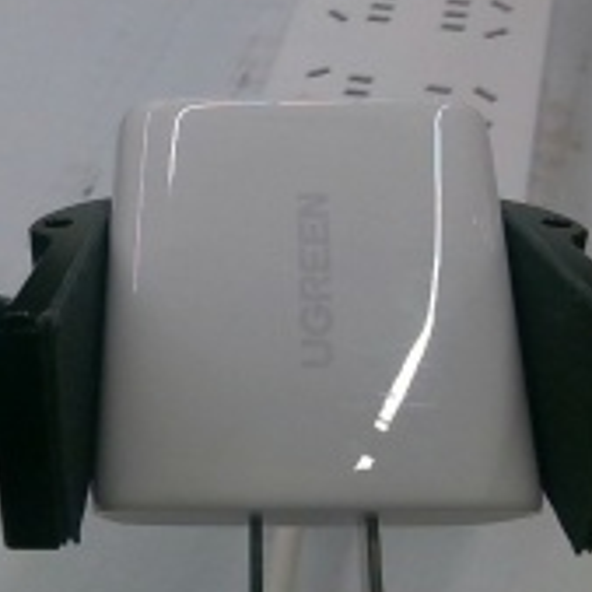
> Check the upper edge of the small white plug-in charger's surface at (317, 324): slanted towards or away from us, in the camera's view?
Away.
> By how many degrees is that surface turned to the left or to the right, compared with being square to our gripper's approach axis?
Left by 5°.
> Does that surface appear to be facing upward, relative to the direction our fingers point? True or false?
True.
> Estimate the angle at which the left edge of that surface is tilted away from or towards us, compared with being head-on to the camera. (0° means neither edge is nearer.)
Towards by 3°.
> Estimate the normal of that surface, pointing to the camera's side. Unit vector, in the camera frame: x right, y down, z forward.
x=0.02, y=-0.31, z=-0.95
